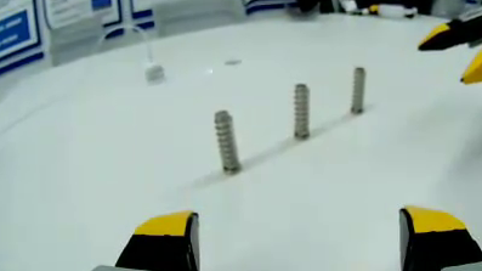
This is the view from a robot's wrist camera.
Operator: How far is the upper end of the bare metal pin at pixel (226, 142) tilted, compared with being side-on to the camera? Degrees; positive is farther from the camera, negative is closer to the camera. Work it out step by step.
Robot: Ends: upper (221, 110); lower (232, 173)
Axis, lower to upper (right, down, forward): x=-0.11, y=-0.84, z=-0.52
Result: -33
